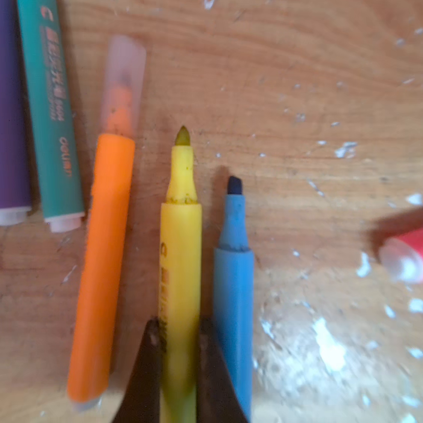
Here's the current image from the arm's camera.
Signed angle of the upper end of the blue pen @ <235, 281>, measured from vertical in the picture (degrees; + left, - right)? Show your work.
Ends: upper <232, 176>; lower <239, 418>
Result: 2
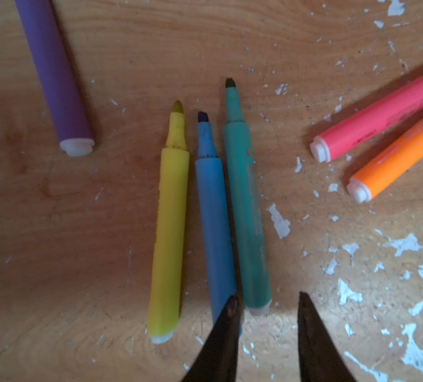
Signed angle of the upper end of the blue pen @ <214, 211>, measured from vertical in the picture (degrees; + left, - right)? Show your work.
Ends: upper <202, 111>; lower <227, 319>
Result: 7
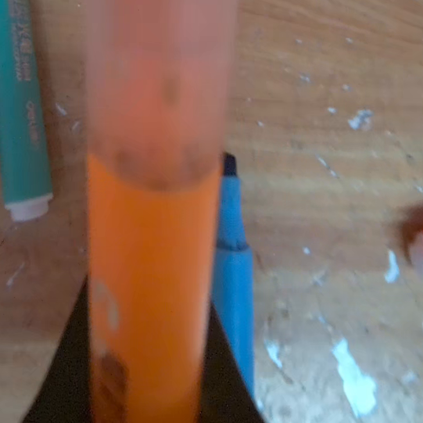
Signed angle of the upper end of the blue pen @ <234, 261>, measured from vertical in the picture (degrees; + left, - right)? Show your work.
Ends: upper <226, 152>; lower <243, 396>
Result: 4
